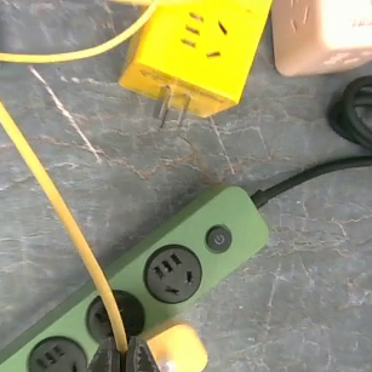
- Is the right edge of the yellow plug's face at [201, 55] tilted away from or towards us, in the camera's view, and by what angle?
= away by 20 degrees
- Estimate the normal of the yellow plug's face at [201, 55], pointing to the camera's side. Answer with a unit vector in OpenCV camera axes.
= (0.30, -0.01, -0.95)
